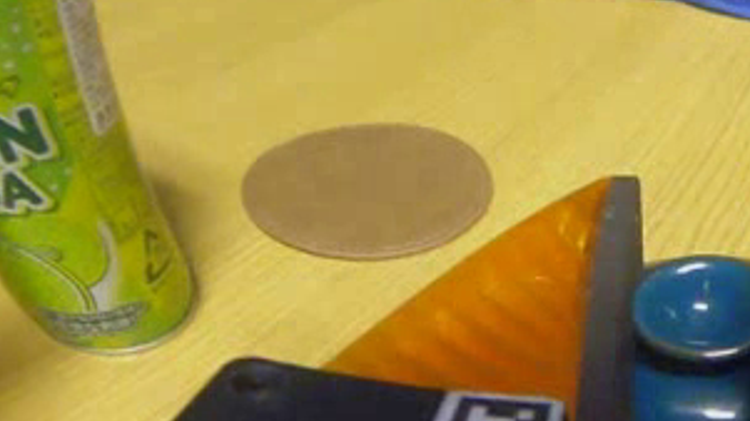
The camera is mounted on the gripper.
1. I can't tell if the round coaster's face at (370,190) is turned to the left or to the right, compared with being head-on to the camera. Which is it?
Left
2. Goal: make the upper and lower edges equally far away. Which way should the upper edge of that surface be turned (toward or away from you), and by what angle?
Turn it 54 deg toward me
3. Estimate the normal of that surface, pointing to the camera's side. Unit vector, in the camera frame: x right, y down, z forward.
[-0.13, -0.78, -0.61]
